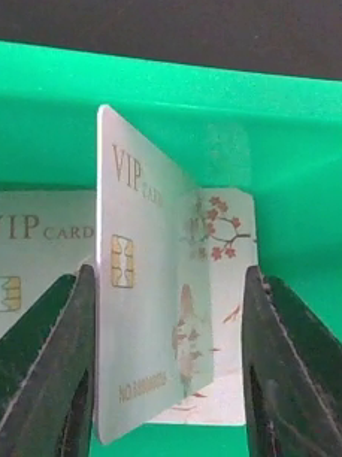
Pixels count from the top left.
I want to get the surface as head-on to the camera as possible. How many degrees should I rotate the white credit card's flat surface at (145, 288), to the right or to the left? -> turn it left by 73°
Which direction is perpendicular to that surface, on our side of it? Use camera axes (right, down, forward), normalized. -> x=0.97, y=-0.09, z=-0.25
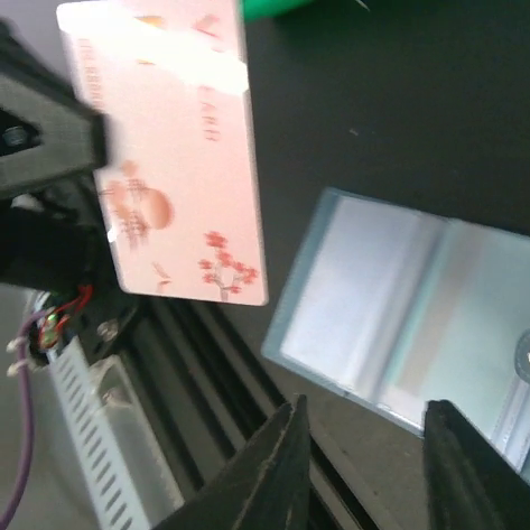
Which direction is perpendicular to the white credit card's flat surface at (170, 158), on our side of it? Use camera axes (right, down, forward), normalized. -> x=-0.41, y=0.33, z=-0.85
